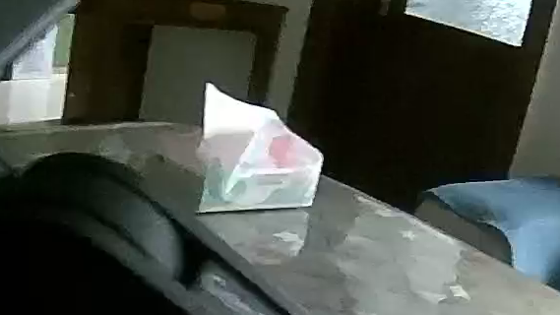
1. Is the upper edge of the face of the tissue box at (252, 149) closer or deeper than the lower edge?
Deeper
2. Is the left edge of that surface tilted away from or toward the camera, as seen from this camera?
Toward
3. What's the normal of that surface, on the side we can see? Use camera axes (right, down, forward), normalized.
x=0.61, y=-0.35, z=-0.71
